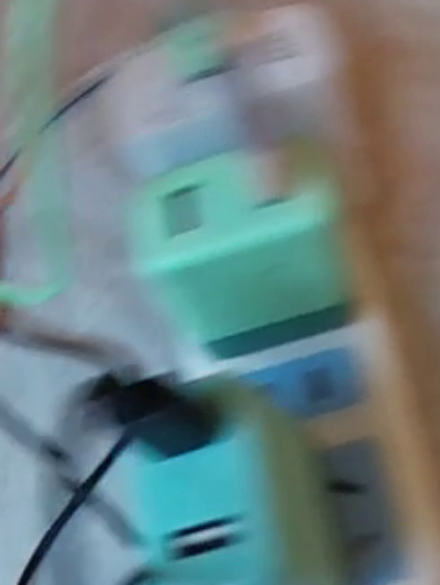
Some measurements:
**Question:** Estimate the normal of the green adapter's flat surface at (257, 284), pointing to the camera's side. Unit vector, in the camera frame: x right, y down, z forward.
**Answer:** x=0.17, y=0.84, z=-0.52

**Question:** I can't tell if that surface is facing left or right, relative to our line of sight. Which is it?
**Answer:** right

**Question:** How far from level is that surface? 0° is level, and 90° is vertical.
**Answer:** 89 degrees

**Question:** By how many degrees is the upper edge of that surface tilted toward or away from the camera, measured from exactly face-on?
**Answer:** toward by 58 degrees

